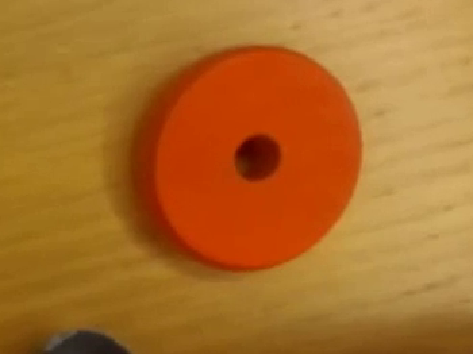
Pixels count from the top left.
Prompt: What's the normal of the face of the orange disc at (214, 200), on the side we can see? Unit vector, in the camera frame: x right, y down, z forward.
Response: x=0.37, y=0.04, z=-0.93

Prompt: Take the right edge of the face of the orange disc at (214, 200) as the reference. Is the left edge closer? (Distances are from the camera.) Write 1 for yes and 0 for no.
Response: 1

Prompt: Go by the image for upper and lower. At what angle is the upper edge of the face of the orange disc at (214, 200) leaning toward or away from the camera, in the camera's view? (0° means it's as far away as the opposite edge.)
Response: 4 degrees toward

